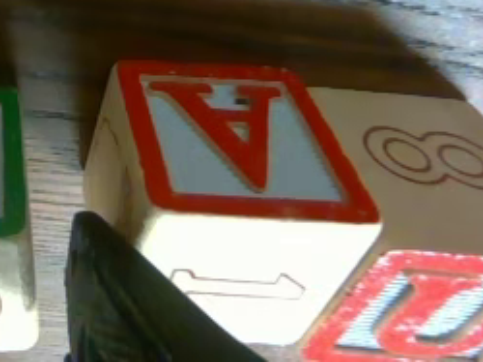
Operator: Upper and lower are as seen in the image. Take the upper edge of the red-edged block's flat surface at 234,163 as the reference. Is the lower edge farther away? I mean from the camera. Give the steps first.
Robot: Normal (right, down, forward): x=0.31, y=-0.63, z=-0.71
Result: No.
